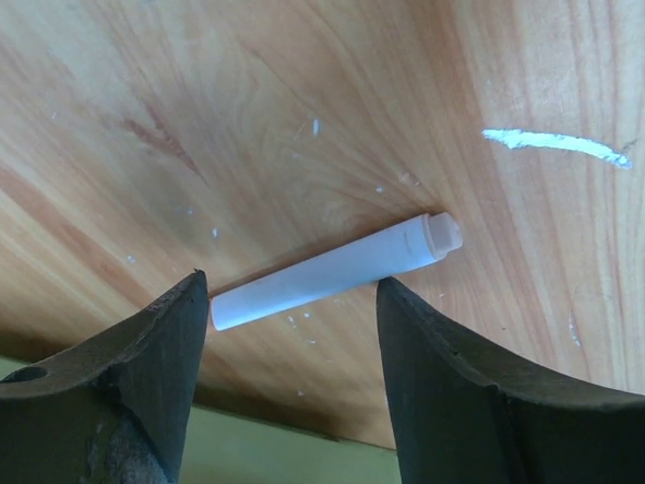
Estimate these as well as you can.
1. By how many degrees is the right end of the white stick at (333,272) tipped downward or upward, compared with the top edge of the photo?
20 degrees up
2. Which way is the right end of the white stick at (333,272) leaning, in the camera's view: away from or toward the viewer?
toward
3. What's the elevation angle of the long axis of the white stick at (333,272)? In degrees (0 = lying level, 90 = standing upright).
0 degrees
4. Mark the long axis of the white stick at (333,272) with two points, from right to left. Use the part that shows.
(459,227) and (210,317)
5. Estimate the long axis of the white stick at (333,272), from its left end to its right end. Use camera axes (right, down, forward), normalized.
x=0.78, y=-0.33, z=-0.53
